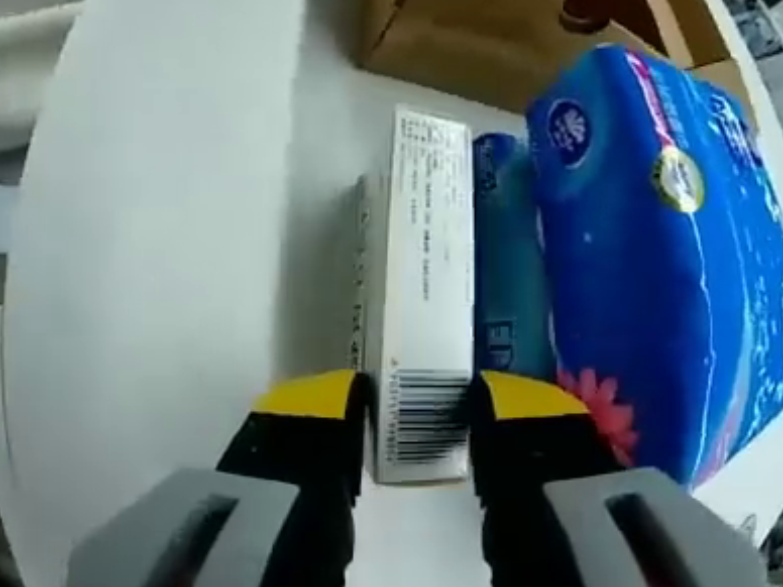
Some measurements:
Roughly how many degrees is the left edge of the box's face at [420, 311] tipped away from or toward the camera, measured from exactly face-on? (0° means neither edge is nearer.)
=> 15° toward.
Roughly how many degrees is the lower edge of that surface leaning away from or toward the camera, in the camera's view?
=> 1° toward.
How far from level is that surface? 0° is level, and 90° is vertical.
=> 13°.
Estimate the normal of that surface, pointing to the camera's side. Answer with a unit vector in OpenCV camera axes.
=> x=0.19, y=-0.06, z=-0.98
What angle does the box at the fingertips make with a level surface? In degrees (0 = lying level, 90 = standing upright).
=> 3°.
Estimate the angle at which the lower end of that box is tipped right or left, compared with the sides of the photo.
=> 2° left.
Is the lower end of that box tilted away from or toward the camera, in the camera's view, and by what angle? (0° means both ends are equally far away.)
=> 5° toward.
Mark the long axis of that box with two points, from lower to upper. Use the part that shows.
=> [418, 485] and [433, 108]
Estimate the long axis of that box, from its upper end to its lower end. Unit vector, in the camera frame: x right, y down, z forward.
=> x=-0.05, y=1.00, z=-0.08
